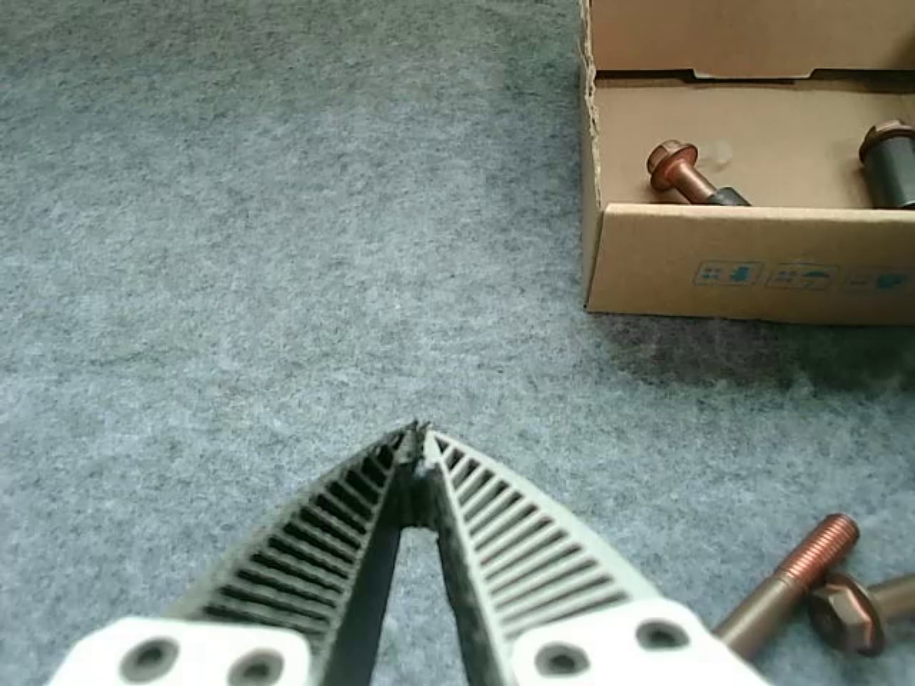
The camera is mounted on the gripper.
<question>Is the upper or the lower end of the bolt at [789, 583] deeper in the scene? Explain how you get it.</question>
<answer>Ends: upper [851, 519]; lower [728, 646]
Axis, lower to upper (right, down, forward): [0.79, -0.53, 0.31]
Result: upper</answer>
